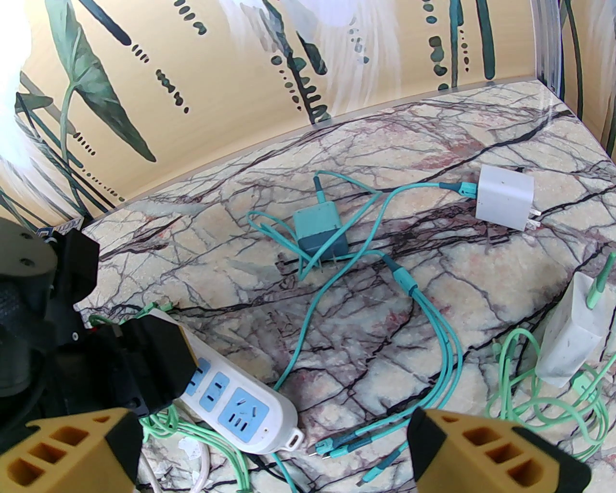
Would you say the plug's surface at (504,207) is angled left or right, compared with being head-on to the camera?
Left

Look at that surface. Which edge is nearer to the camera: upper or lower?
The upper edge

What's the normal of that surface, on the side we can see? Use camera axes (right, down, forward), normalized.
[-0.46, 0.80, -0.38]

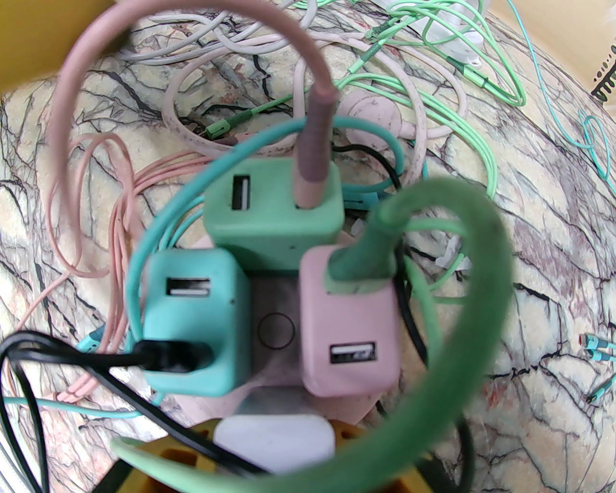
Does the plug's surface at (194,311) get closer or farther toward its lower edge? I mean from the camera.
Closer

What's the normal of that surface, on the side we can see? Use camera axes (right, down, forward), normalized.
[0.10, -0.35, -0.93]

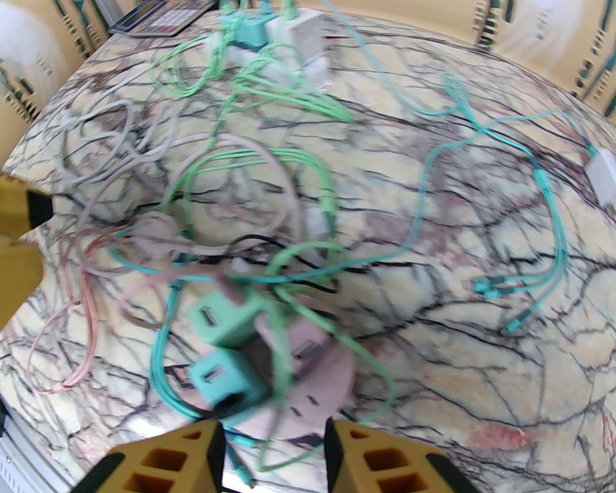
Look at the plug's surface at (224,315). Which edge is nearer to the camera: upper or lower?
The lower edge

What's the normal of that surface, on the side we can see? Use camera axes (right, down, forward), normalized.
[-0.09, -0.38, -0.92]

